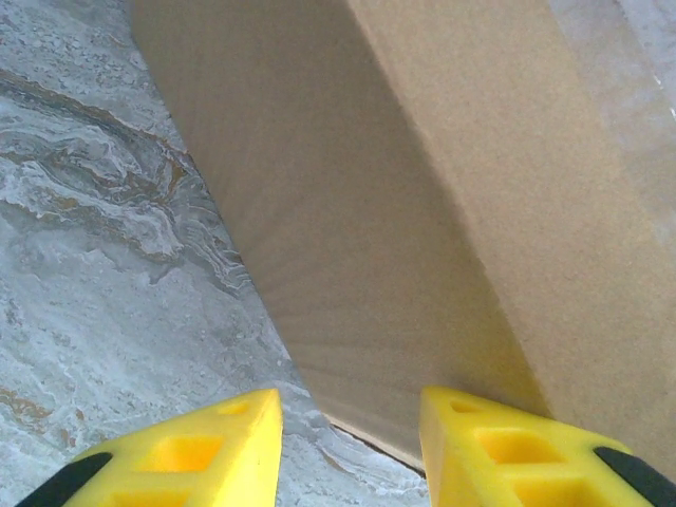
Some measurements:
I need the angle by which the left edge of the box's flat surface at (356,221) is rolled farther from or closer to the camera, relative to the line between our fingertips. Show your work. Normal (right, down, forward): (-0.82, 0.39, -0.43)
Line between the fingertips: (1.00, 0.00, -0.03)
Result: 54 degrees farther
